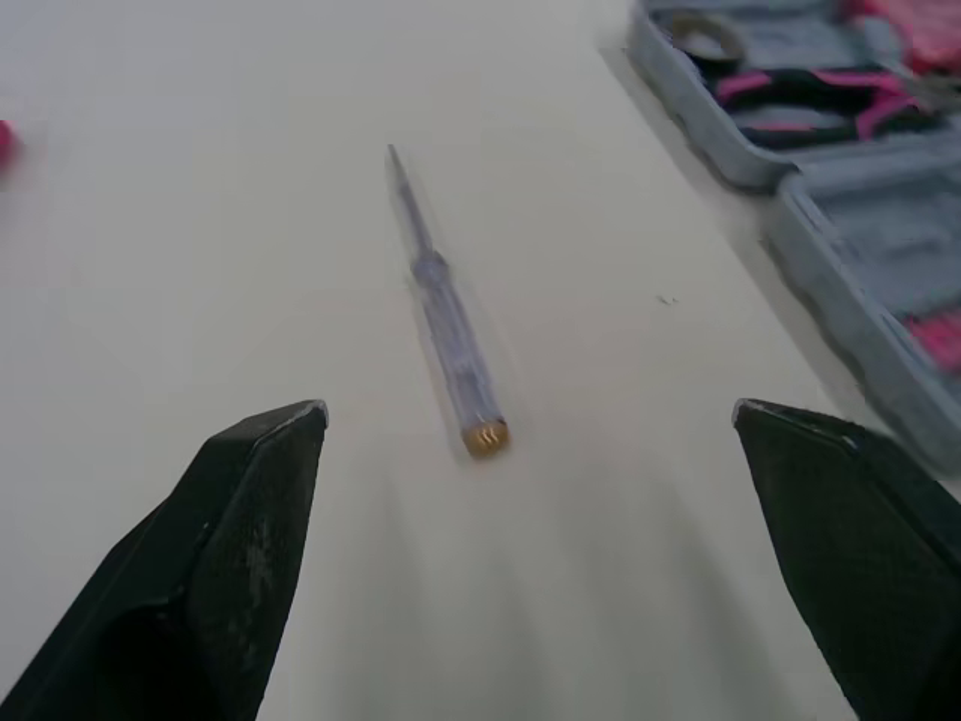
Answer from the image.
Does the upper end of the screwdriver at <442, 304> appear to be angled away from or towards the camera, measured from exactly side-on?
Away.
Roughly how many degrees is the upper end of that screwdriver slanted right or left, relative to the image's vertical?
18 deg left.
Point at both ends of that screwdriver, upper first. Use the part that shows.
<389, 146> and <492, 455>
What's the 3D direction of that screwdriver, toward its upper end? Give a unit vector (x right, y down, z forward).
x=-0.29, y=-0.83, z=0.47
